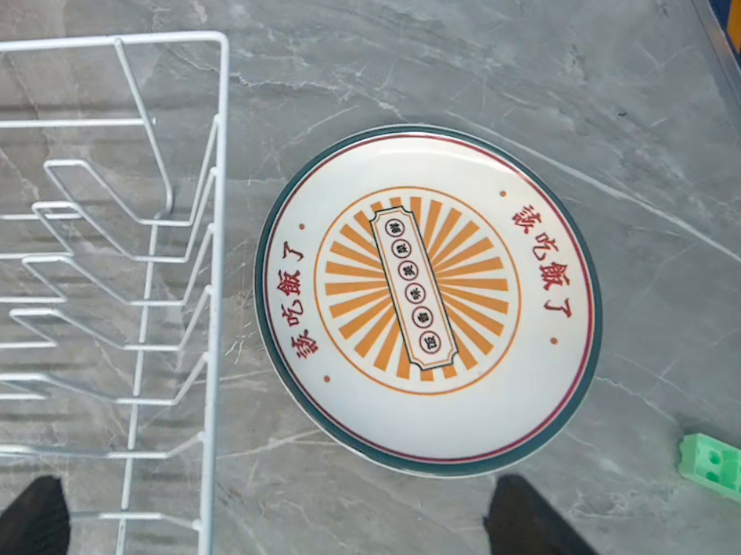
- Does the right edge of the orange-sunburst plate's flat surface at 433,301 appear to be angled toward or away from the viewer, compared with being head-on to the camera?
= Away
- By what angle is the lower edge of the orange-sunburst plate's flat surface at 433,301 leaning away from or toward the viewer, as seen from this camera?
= Toward by 19 degrees
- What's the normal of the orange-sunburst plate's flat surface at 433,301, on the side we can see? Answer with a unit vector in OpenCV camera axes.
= (0.09, -0.35, -0.93)
